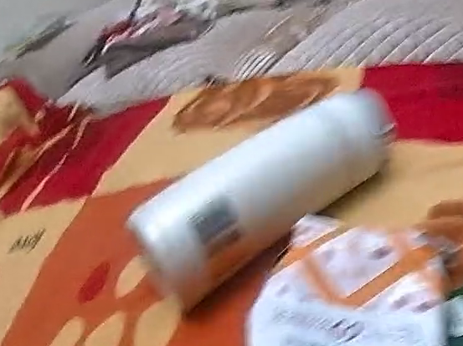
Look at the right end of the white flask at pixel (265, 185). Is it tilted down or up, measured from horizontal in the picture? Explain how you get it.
Ends: right (390, 113); left (150, 270)
Result: up
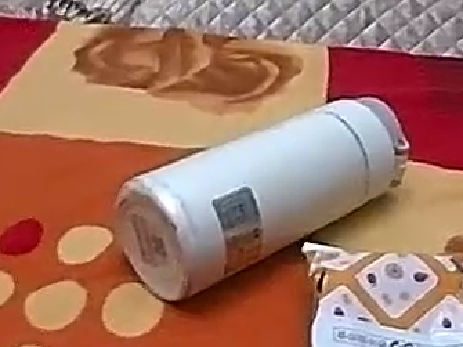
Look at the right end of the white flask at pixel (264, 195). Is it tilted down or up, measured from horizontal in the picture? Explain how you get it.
Ends: right (401, 128); left (126, 260)
Result: up
